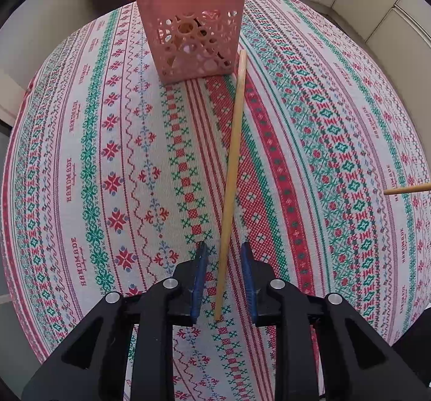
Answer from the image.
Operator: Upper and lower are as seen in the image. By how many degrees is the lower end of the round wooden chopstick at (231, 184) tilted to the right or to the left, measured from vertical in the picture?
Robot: 6° to the left.
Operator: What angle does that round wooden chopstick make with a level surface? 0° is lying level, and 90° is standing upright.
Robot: 1°.
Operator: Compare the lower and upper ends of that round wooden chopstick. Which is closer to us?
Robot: The lower end.
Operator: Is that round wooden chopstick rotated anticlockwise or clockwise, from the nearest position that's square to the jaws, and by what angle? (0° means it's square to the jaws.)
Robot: 6° clockwise.
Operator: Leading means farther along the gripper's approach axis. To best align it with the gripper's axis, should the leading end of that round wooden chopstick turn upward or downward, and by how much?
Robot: Turn it 67° downward.
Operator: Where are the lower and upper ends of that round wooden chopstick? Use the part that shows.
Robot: (216, 320) and (244, 49)
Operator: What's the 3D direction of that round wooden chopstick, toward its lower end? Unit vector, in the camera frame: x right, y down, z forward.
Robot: x=-0.11, y=0.98, z=-0.14
